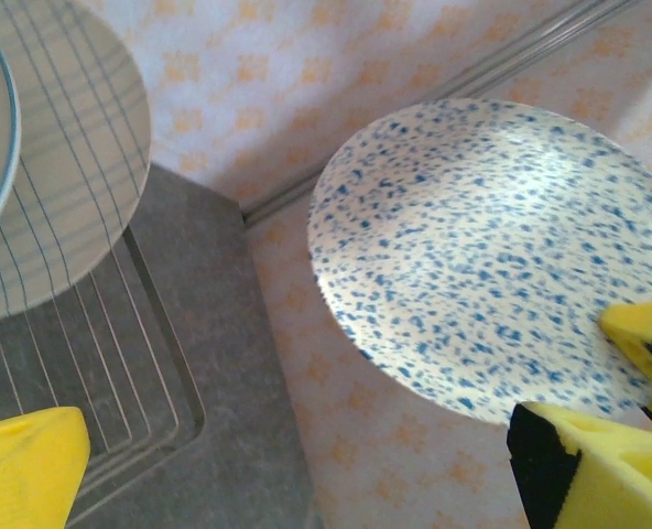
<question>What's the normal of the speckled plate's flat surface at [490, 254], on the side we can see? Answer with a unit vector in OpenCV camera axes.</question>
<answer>(-0.01, -0.46, -0.89)</answer>
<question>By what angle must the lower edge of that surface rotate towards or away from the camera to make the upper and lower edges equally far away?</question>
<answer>Turn it 30° away from the camera.</answer>
